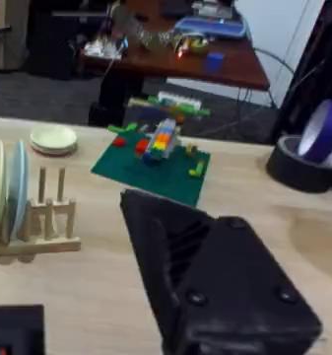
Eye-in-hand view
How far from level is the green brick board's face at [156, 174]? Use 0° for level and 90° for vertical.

1°

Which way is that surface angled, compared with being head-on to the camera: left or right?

right

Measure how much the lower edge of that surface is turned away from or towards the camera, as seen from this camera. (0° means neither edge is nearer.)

towards the camera by 55°

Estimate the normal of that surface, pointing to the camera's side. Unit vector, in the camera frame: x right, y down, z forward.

(0.24, -0.79, -0.56)

